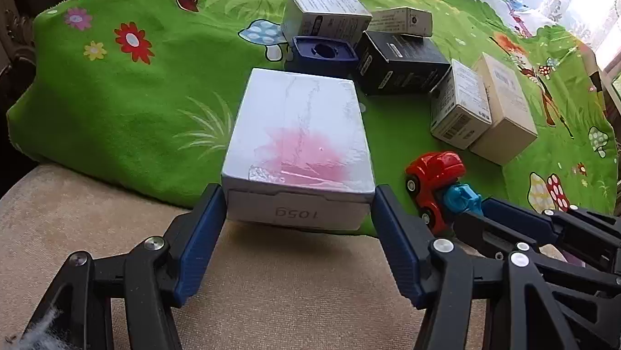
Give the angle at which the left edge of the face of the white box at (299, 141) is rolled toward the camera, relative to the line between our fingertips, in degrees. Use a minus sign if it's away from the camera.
7
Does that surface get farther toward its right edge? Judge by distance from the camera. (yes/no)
yes
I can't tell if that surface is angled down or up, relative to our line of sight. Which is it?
up
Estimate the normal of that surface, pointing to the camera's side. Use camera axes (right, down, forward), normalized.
x=0.17, y=-0.60, z=-0.79
